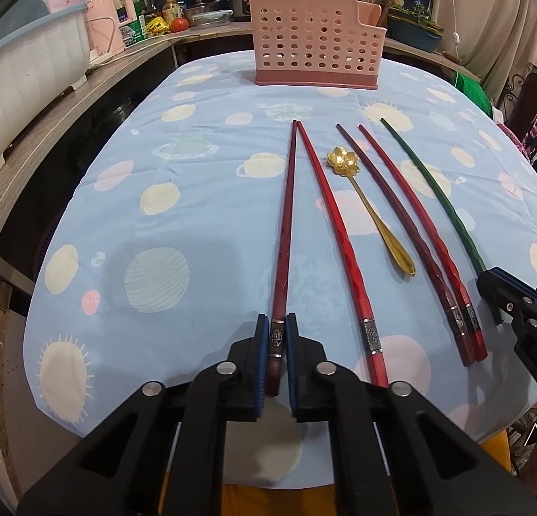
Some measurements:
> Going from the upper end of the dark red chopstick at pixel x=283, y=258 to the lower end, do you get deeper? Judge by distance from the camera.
No.
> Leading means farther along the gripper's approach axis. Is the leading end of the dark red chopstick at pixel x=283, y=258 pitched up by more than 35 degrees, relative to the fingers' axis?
Yes.
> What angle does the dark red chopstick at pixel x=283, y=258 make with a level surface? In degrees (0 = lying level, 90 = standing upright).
1 degree.
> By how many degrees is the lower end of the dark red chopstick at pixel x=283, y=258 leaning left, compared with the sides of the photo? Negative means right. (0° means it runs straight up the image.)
5
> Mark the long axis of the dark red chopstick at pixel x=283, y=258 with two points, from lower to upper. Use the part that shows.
x=271, y=396 and x=294, y=120
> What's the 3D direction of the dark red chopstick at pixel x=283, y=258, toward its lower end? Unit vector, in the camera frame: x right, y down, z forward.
(-0.10, 0.87, -0.49)
